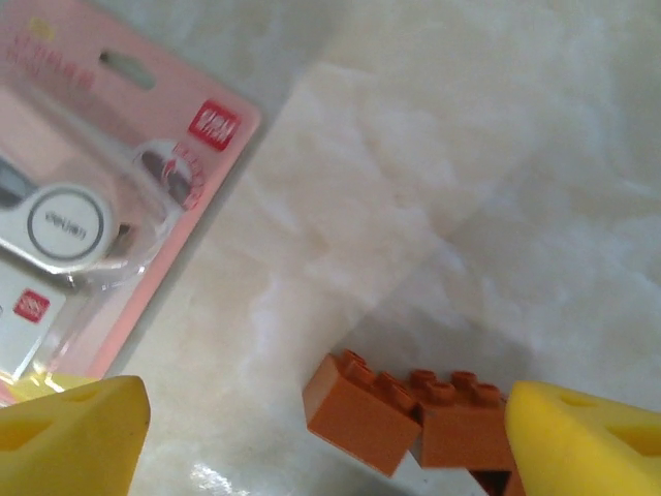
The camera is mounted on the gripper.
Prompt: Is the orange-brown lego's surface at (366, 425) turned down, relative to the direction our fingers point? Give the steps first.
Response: Normal (right, down, forward): x=0.07, y=-0.01, z=-1.00
Fingers: x=-0.01, y=-0.43, z=0.90
Result: No.

